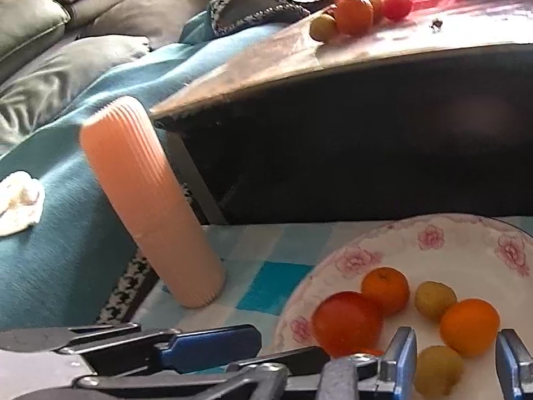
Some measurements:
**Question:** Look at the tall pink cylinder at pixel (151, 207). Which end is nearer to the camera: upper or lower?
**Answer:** the upper end

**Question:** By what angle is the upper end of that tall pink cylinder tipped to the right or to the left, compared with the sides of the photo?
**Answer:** 29 degrees to the left

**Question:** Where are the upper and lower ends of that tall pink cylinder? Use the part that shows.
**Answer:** (103, 108) and (210, 302)

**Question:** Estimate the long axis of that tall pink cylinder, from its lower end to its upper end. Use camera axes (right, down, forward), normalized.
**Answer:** (-0.37, -0.81, -0.46)

